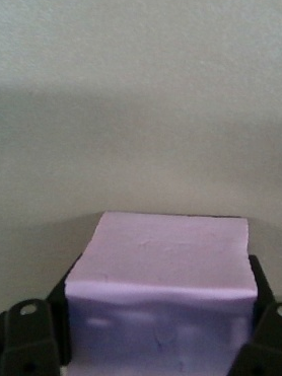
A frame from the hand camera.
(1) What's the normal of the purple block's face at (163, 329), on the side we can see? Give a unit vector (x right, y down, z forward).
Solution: (-0.17, 0.39, -0.90)
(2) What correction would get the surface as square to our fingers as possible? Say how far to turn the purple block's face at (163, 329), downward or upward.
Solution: Turn it 11° upward.
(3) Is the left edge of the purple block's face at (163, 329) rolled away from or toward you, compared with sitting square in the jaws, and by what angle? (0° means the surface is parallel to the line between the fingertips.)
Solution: 3° away from me.
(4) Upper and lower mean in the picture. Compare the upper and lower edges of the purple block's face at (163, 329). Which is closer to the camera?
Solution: The upper edge.
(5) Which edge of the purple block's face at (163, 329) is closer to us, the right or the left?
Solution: The right edge.
